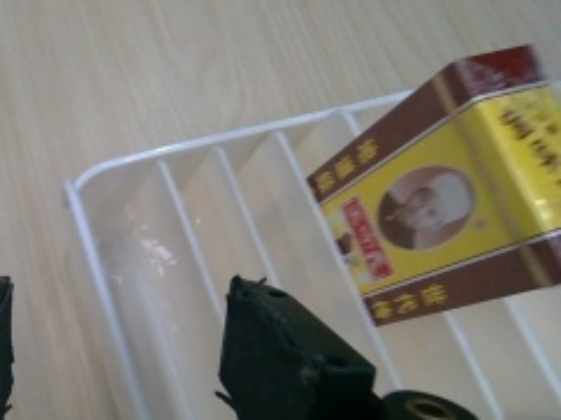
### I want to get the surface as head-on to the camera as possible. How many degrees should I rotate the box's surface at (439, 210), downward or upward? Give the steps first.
Normal (right, down, forward): x=-0.80, y=0.19, z=-0.57
Result: turn it upward by 14 degrees

